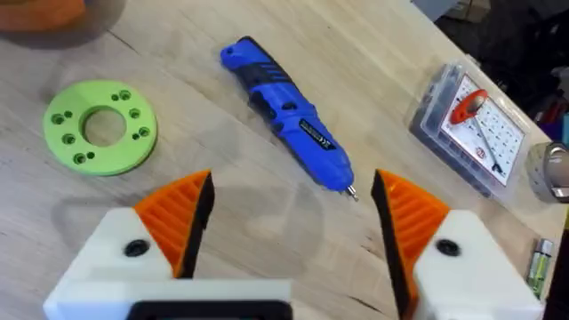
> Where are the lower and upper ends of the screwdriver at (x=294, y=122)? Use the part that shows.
(x=355, y=200) and (x=231, y=41)
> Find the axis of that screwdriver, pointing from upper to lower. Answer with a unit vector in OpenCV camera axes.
(0.62, 0.78, 0.10)
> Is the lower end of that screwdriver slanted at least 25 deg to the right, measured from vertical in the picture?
Yes.
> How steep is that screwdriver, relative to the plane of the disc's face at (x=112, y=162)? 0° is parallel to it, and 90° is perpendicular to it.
4 deg.
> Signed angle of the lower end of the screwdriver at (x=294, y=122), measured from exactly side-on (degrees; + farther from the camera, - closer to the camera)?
2
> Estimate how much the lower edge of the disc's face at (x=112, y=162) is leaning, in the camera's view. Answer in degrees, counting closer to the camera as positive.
6
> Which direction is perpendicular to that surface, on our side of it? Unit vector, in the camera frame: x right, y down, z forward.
(0.38, -0.11, -0.92)
